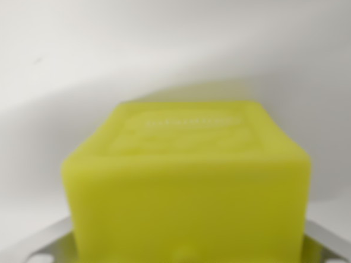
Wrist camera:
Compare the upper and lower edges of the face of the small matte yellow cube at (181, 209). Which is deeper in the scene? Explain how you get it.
Normal (right, down, forward): (-0.01, 0.34, -0.94)
Result: the lower edge
